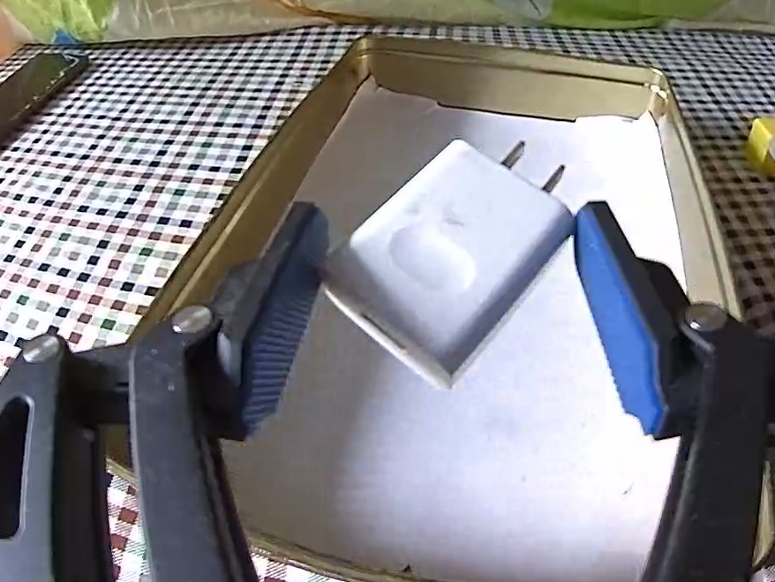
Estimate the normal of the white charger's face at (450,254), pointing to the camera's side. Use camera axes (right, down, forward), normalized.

(-0.06, -0.35, -0.94)

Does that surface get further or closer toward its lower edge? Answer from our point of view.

closer

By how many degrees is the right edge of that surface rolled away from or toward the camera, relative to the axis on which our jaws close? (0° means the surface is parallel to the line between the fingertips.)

away from the camera by 1 degree

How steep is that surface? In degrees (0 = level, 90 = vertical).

20 degrees

